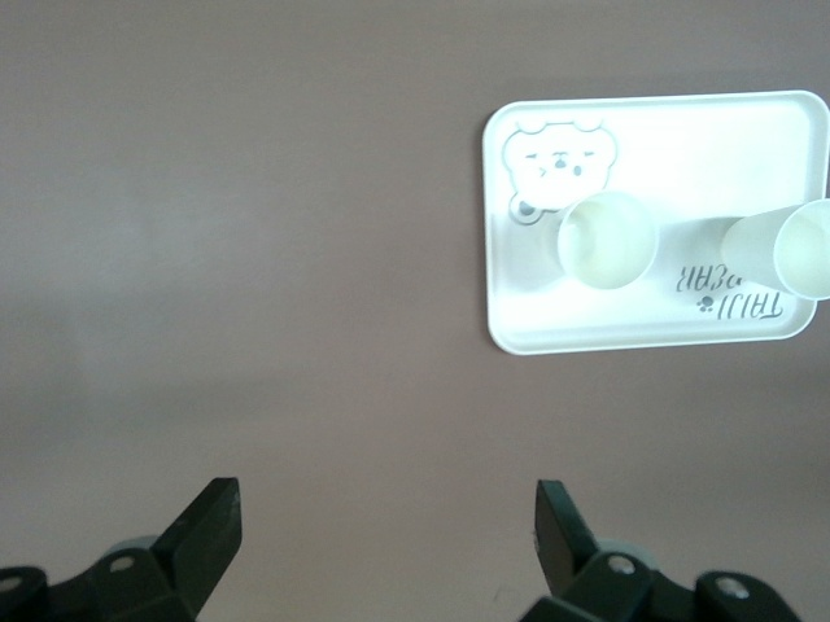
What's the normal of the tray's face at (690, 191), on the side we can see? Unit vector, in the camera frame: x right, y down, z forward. (0.03, 0.15, -0.99)
